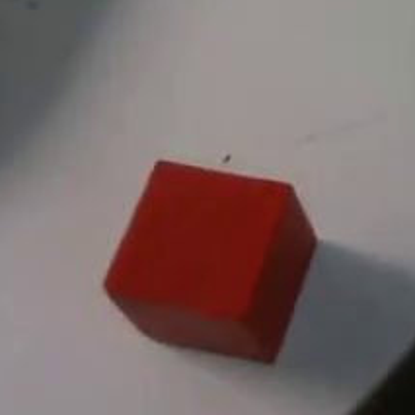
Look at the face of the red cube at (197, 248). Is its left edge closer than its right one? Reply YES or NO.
NO

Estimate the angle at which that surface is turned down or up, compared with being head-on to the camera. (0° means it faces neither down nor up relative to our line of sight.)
up by 25°

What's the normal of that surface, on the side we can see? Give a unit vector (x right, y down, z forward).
(-0.25, -0.43, -0.87)

